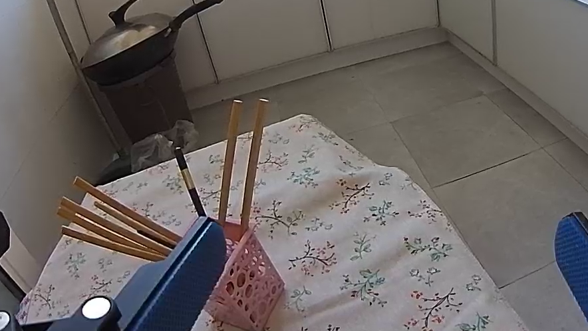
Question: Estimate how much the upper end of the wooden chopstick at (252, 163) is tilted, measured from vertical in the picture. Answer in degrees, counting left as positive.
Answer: -8

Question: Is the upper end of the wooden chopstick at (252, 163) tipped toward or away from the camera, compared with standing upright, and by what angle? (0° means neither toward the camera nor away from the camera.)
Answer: 8 degrees away

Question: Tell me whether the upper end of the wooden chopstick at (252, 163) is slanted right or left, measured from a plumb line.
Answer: right

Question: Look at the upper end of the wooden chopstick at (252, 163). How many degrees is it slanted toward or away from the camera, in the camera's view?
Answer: 22 degrees toward

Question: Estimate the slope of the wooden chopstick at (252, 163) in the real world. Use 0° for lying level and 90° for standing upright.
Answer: 60 degrees

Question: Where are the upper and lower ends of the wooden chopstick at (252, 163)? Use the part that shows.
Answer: (263, 98) and (244, 228)

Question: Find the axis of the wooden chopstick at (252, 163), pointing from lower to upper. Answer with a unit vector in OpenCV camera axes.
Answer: (0.18, -0.92, -0.36)

